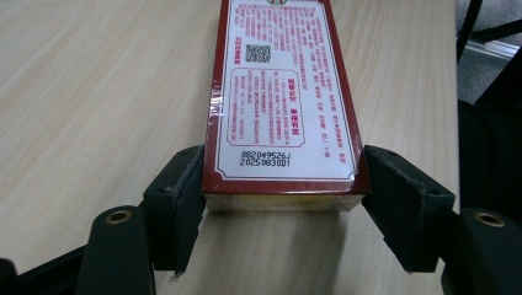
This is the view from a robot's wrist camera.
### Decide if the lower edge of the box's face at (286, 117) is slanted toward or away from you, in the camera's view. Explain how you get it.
Normal (right, down, forward): x=0.05, y=-0.45, z=-0.89
Result: toward me

